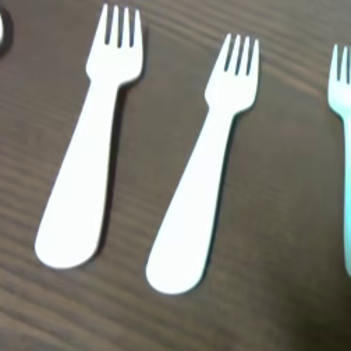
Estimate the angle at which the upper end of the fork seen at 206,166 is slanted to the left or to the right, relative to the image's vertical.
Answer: To the right by 17°.
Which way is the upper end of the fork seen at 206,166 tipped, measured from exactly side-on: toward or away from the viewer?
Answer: Away from the viewer.
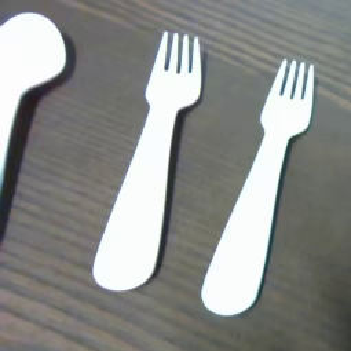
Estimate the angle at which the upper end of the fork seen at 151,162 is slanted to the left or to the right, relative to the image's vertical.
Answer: To the right by 14°.
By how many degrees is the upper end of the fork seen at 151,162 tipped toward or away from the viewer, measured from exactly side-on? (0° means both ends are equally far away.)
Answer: Away from the viewer by 42°.
